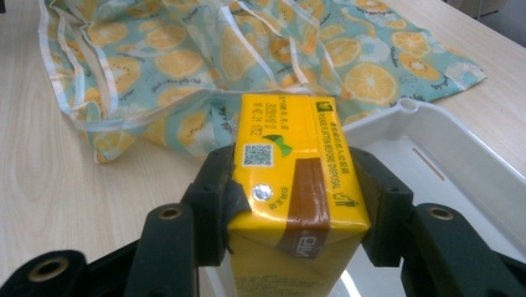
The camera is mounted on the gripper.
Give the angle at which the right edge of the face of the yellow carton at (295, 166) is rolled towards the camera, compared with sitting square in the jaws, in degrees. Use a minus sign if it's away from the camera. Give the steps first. Normal (right, down, forward): x=0.08, y=-0.67, z=-0.74
Line between the fingertips: x=1.00, y=0.01, z=0.01
Result: -4
